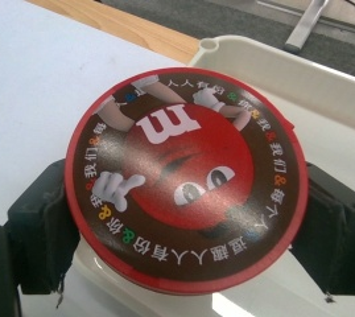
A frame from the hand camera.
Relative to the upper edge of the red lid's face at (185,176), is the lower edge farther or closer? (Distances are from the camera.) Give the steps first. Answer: Normal (right, down, forward): [0.06, -0.41, -0.91]
Result: Closer.
